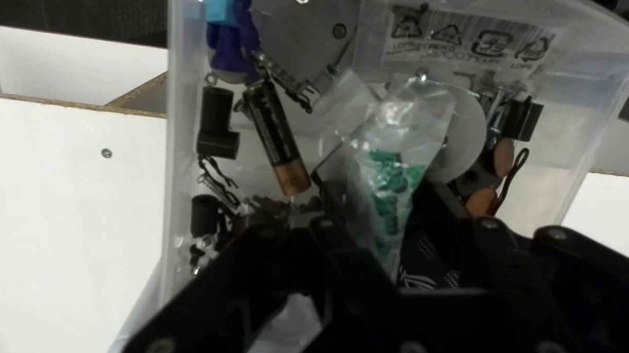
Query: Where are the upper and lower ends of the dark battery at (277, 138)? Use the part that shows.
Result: (253, 81) and (300, 193)
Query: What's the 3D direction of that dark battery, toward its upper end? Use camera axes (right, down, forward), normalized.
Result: (-0.35, -0.89, -0.28)
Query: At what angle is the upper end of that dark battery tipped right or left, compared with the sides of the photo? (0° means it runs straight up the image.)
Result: 23 degrees left
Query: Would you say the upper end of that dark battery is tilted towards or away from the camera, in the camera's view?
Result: Towards
